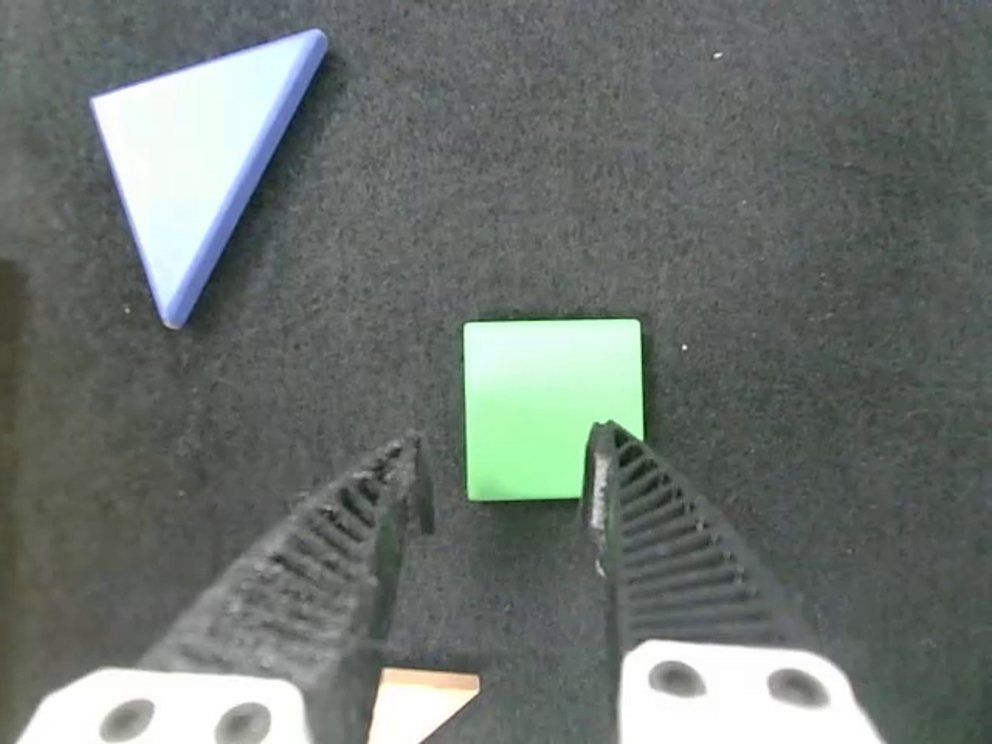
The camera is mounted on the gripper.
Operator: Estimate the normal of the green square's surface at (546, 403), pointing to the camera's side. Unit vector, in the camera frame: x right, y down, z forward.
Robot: x=0.04, y=-0.02, z=-1.00
